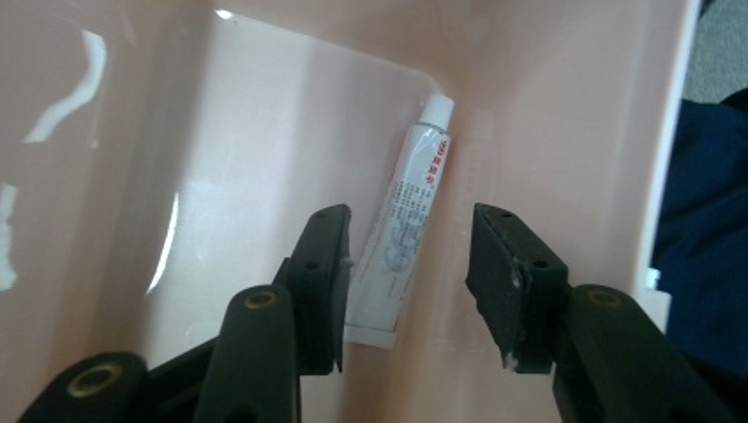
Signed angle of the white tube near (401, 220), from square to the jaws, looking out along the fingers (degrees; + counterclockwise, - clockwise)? -20
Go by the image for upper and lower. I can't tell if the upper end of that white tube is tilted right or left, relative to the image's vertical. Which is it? right
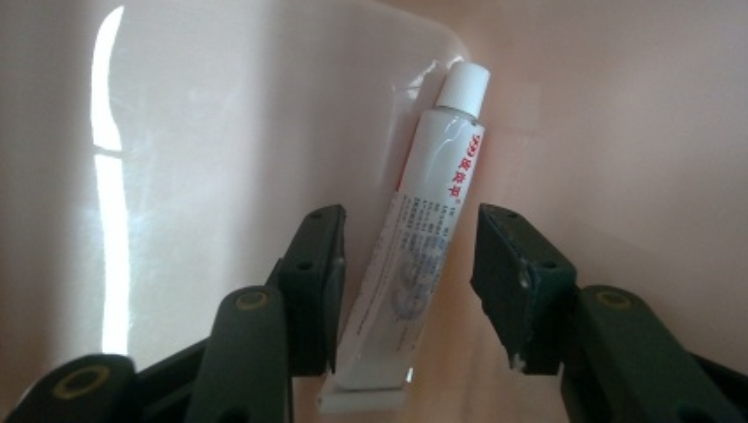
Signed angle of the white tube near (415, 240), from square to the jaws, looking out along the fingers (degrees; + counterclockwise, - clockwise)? -18
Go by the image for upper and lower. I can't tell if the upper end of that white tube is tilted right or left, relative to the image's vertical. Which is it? right
